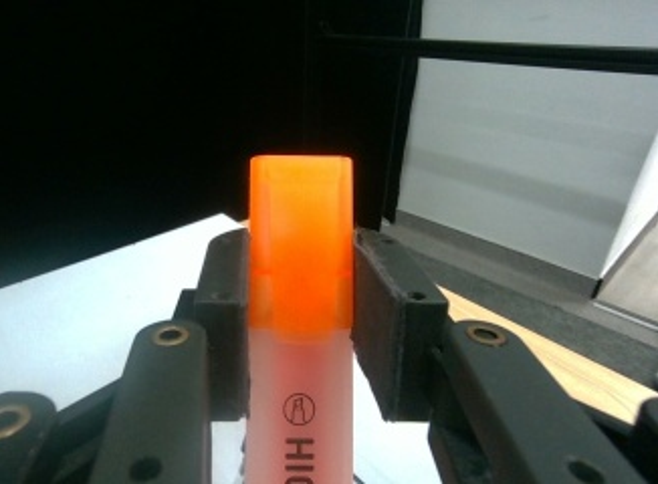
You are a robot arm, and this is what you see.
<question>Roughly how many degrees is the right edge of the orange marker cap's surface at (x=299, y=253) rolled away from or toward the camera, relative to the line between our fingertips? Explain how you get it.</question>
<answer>Normal (right, down, forward): (0.16, -0.04, -0.99)
Line between the fingertips: (0.99, 0.01, 0.16)
Result: 0°.</answer>
